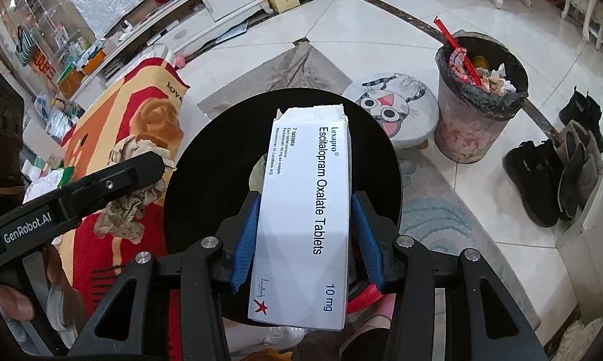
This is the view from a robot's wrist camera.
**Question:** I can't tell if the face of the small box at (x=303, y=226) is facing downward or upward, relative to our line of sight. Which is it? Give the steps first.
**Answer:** Normal (right, down, forward): [-0.18, -0.37, -0.91]
Result: upward

